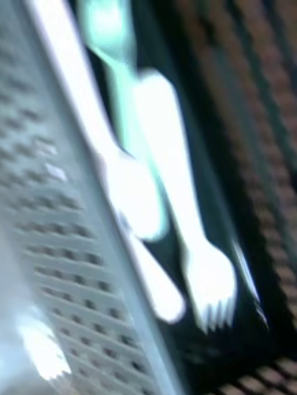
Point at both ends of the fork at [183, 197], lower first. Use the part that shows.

[224, 329] and [143, 71]

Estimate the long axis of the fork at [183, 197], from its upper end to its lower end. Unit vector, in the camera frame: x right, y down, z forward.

[0.28, 0.94, 0.20]

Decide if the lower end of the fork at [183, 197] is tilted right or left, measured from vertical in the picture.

Right

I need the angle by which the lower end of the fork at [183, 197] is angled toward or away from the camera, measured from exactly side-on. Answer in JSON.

{"direction": "away", "degrees": 13}

